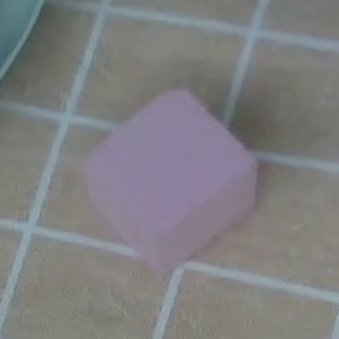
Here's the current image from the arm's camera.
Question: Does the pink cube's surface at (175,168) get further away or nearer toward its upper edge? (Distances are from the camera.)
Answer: Further away

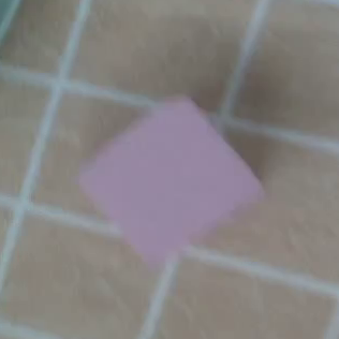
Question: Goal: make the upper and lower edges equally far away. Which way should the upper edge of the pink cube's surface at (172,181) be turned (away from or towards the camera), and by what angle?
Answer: Turn it 1° towards the camera

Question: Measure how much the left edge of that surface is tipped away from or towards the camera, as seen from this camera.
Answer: 1° away

